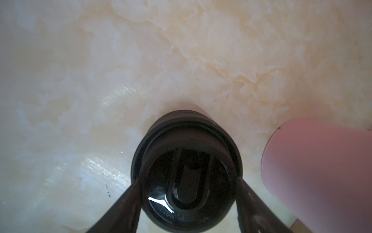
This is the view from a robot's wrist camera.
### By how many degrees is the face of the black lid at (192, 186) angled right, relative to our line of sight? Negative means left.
4

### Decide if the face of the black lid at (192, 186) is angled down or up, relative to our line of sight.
Down

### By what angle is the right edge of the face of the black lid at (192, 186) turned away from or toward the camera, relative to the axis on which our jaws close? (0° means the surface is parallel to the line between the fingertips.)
1 deg away

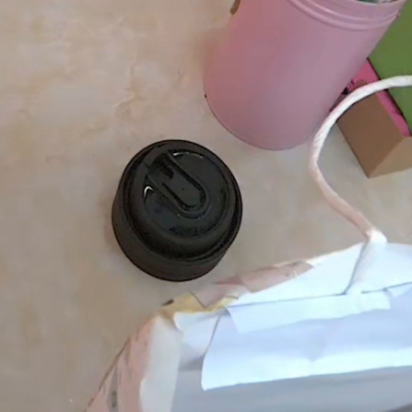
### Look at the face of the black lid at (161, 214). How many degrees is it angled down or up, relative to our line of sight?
22 deg up

